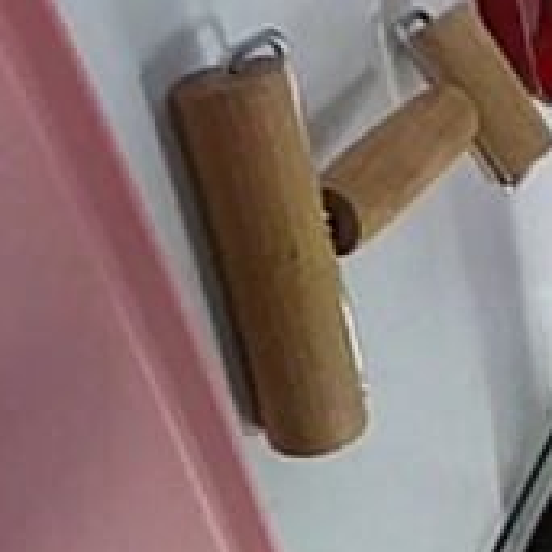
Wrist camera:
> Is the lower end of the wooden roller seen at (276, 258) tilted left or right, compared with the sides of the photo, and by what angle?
16° right.
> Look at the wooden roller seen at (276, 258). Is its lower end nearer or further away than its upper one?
Further away.
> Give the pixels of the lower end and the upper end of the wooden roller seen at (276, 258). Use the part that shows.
(328, 452) and (218, 66)
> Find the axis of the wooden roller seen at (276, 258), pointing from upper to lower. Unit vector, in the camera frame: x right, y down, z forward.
x=0.25, y=0.88, z=0.40
